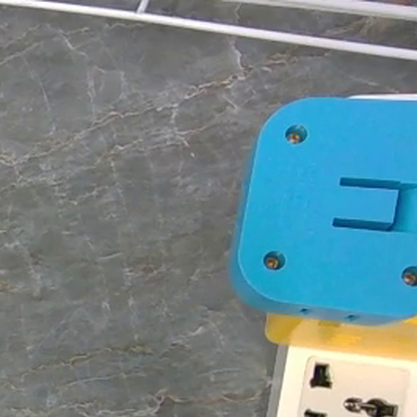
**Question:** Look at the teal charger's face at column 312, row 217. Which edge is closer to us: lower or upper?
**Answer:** lower

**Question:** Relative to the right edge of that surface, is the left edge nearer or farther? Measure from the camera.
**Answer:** nearer

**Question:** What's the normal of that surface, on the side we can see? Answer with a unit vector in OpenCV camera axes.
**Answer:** x=0.09, y=-0.35, z=-0.93

